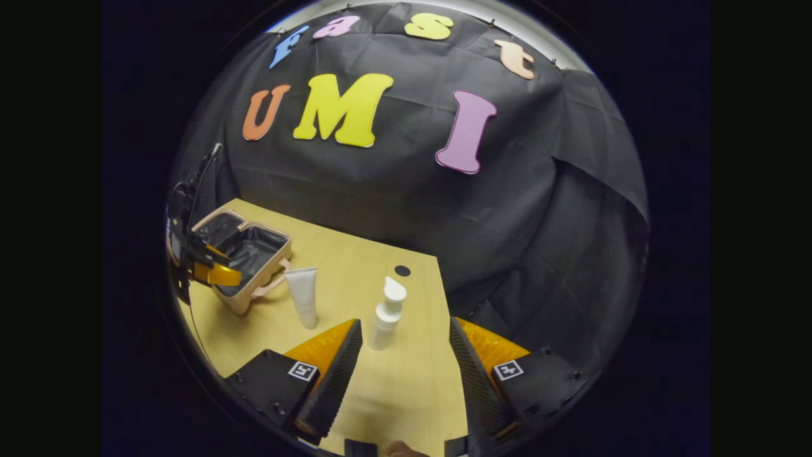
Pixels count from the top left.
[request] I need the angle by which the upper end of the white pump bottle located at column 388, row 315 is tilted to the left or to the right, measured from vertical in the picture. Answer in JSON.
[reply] {"direction": "right", "degrees": 15}
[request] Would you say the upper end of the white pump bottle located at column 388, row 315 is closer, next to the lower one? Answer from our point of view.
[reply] yes
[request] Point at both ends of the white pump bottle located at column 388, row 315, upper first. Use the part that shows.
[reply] column 397, row 278 and column 378, row 350
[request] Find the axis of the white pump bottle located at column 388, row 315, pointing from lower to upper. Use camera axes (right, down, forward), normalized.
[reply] (0.21, -0.93, -0.29)
